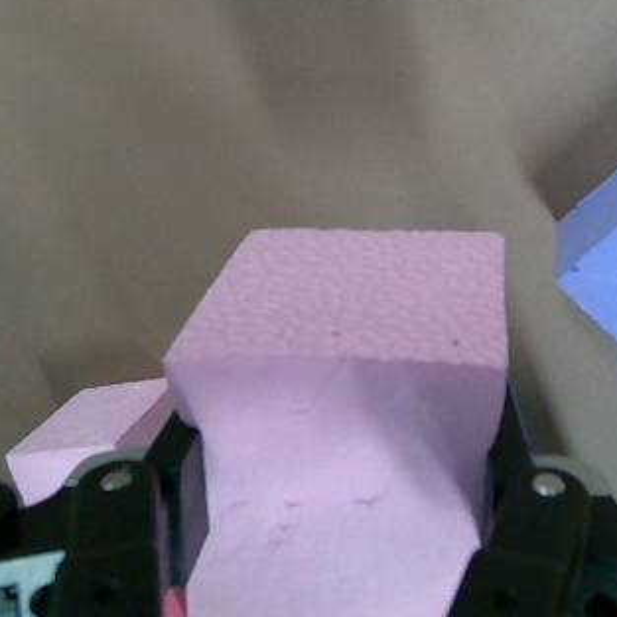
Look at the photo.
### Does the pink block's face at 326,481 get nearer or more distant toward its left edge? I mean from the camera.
more distant

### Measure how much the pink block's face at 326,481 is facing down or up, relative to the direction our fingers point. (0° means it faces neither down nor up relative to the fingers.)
down by 9 degrees

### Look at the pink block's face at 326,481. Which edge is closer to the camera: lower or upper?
upper

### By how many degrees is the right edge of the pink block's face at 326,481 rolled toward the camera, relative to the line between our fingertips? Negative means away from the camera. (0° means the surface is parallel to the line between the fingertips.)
4

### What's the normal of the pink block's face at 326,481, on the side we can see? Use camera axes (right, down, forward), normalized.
[-0.18, 0.43, -0.89]

